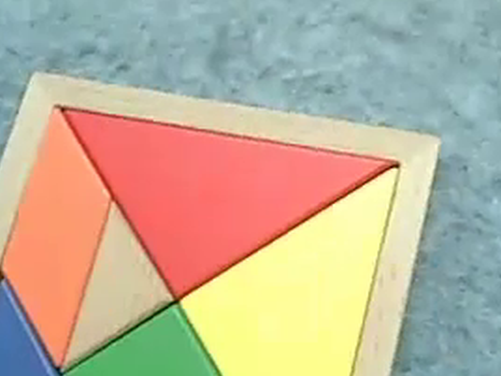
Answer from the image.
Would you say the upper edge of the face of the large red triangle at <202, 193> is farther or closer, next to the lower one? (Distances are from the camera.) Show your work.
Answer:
Normal (right, down, forward): (-0.17, -0.41, -0.90)
Result: farther
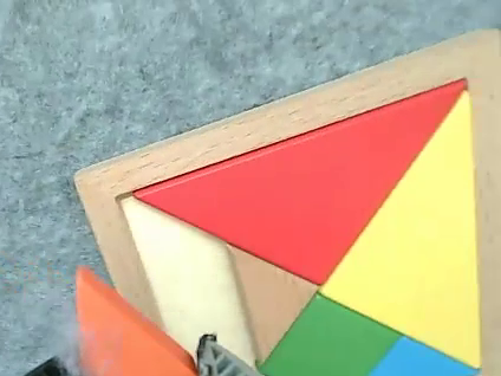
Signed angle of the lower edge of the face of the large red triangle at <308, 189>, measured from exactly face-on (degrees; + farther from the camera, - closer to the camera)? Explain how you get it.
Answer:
Normal (right, down, forward): (0.19, 0.26, -0.95)
Result: 16
